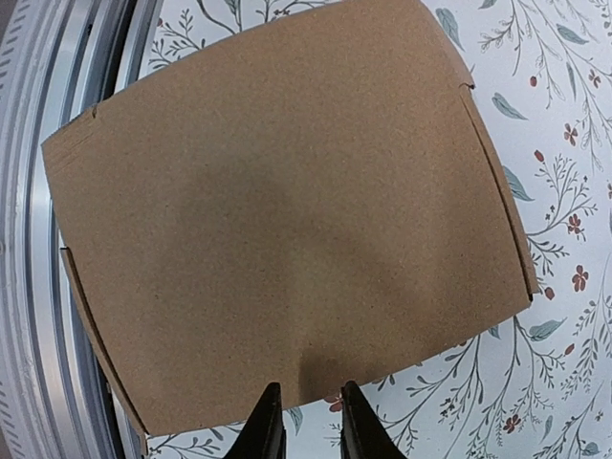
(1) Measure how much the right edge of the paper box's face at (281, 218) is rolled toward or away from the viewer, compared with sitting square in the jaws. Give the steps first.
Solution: Normal (right, down, forward): (-0.03, 0.03, -1.00)
Line between the fingertips: (1.00, -0.02, -0.01)
Result: toward by 1 degree
